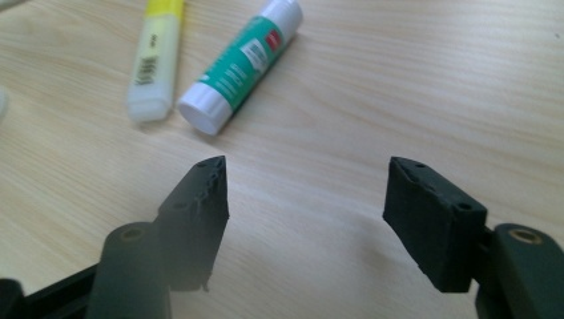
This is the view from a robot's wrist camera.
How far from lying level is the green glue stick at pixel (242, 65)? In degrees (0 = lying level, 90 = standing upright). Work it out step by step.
Ends: lower (192, 124); upper (295, 1)
Axis, upper to lower (right, down, forward): (-0.51, 0.78, -0.36)
Up: (-0.09, -0.49, -0.87)
Result: 1°
